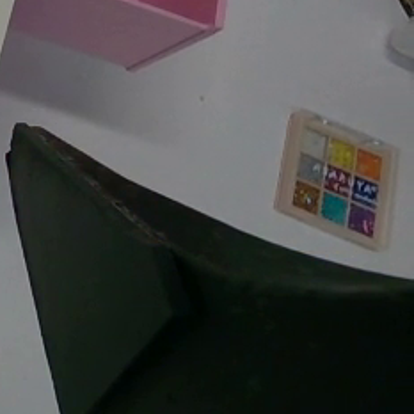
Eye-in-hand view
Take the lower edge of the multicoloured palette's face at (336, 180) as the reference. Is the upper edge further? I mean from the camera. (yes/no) Yes.
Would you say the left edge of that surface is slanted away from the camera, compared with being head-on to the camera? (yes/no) No.
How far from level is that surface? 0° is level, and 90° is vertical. 0°.
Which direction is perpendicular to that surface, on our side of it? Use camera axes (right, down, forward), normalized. [0.54, -0.13, -0.83]
